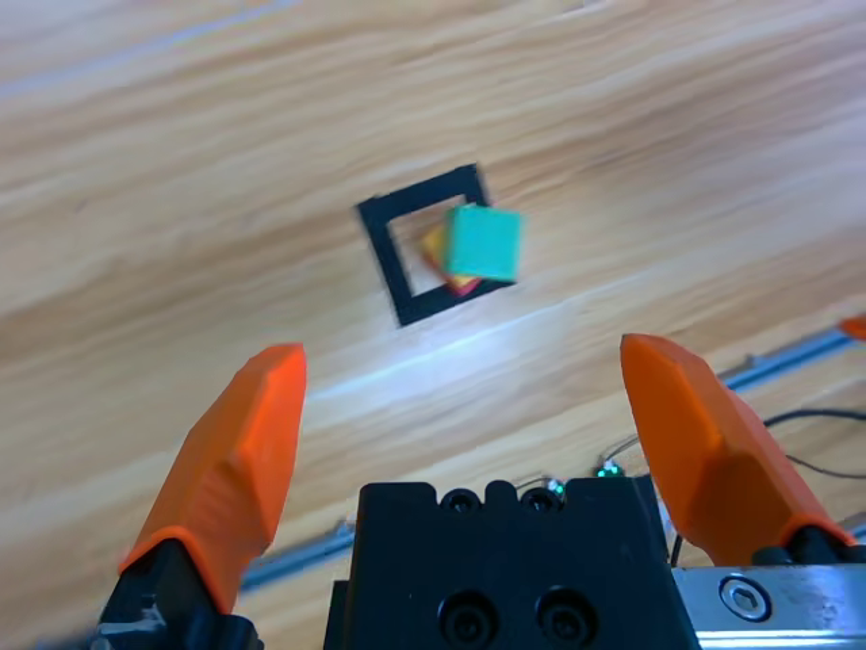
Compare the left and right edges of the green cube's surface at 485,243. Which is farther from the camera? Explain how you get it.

Normal (right, down, forward): (0.28, 0.12, -0.95)
Result: right

